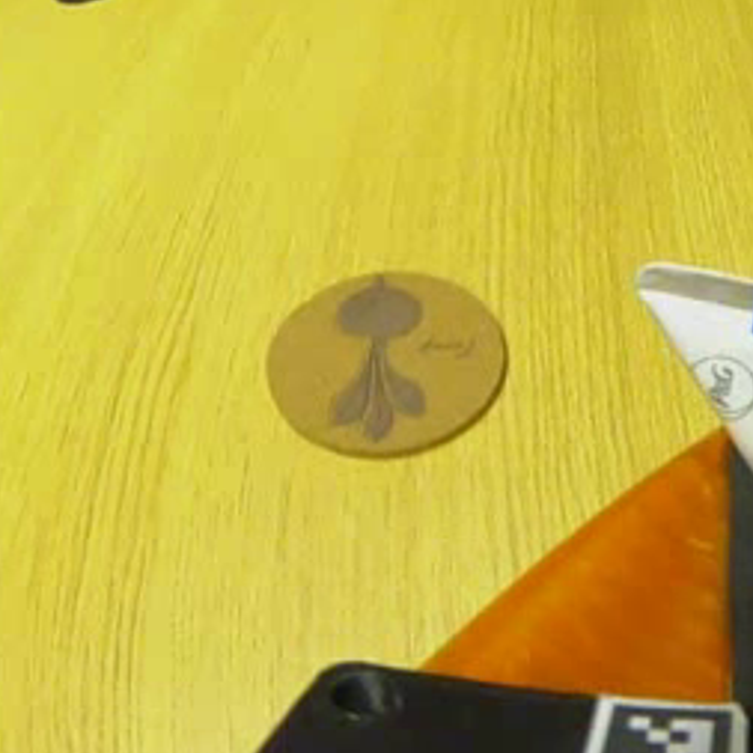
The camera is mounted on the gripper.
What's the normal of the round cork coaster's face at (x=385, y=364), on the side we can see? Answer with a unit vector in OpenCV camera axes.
x=-0.21, y=-0.56, z=-0.80
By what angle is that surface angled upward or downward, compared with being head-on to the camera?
Up by 36°.
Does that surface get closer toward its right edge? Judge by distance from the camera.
Yes.
